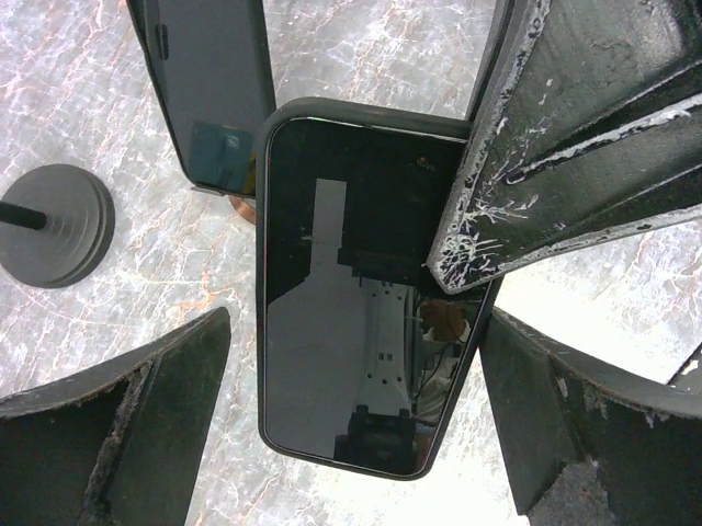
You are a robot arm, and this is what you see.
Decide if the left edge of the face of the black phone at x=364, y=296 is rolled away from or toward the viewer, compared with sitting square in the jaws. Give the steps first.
Normal (right, down, forward): (-0.18, 0.50, -0.85)
Line between the fingertips: (1.00, -0.01, -0.02)
Result: Away
